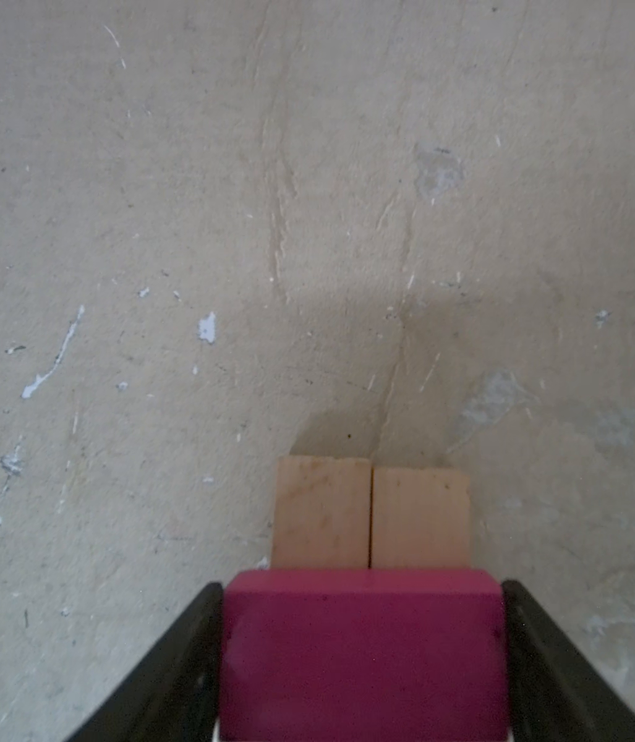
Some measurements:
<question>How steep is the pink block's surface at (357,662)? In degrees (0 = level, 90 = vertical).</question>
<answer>6 degrees</answer>
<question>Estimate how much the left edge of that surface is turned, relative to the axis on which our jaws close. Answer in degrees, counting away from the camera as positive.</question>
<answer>-1</answer>
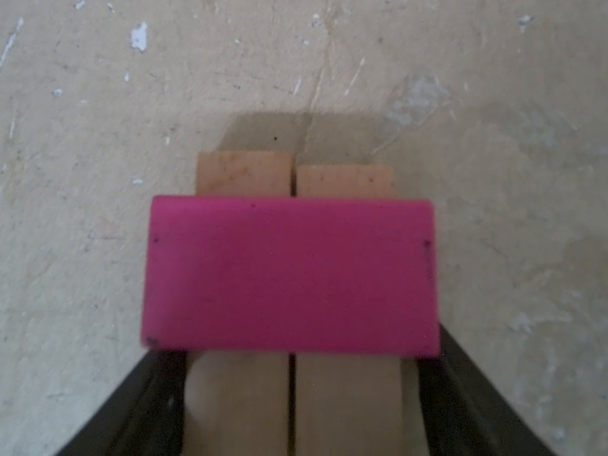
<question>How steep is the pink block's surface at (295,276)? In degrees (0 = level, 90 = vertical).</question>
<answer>1 degree</answer>
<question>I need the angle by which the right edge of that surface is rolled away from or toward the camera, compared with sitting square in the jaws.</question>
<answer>toward by 2 degrees</answer>
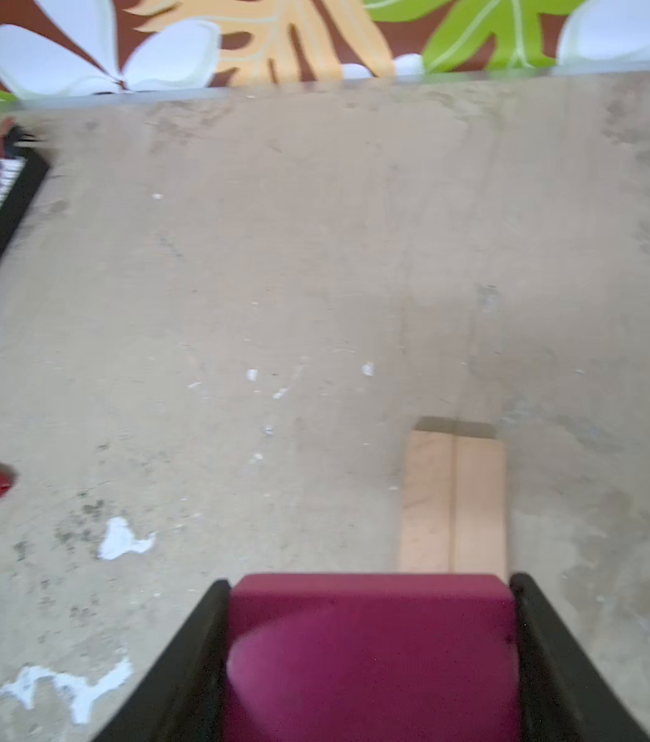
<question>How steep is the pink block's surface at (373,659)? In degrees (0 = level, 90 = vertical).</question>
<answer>4 degrees</answer>
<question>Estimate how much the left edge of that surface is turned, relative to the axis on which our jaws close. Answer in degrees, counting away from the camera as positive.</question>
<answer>3</answer>
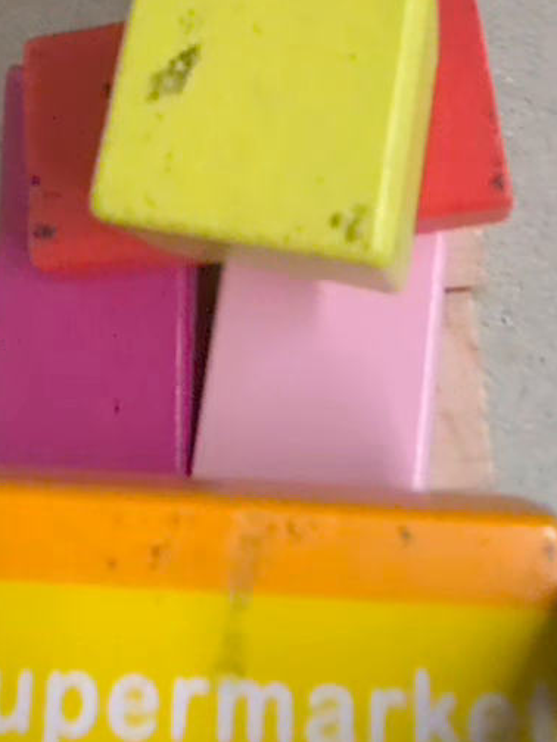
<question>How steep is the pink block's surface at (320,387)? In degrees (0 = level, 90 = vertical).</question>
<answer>2 degrees</answer>
